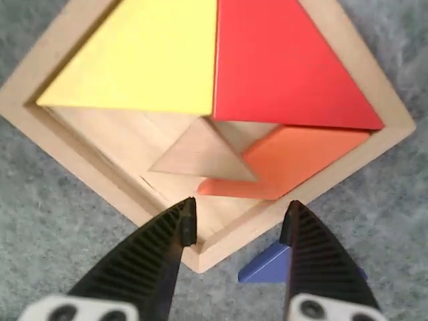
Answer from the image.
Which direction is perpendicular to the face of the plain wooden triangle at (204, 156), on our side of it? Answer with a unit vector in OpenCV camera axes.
(-0.12, 0.40, -0.91)
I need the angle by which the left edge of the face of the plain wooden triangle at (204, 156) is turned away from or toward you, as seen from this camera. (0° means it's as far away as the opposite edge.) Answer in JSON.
{"direction": "away", "degrees": 9}
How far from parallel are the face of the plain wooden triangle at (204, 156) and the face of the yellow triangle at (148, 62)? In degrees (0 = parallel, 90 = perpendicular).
5°
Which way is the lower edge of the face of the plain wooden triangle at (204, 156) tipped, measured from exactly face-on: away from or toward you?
Away
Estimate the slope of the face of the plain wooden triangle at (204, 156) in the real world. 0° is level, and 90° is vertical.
6°
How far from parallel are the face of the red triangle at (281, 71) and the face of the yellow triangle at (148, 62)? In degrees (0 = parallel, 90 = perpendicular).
0°
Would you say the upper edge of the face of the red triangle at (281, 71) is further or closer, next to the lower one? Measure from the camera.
Closer
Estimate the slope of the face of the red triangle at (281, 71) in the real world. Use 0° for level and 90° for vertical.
1°
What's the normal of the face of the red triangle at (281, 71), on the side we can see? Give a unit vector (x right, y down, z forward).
(-0.03, 0.41, -0.91)
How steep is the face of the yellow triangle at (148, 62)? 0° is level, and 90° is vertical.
1°
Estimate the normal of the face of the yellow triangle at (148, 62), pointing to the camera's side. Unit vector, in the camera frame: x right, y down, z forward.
(-0.04, 0.41, -0.91)
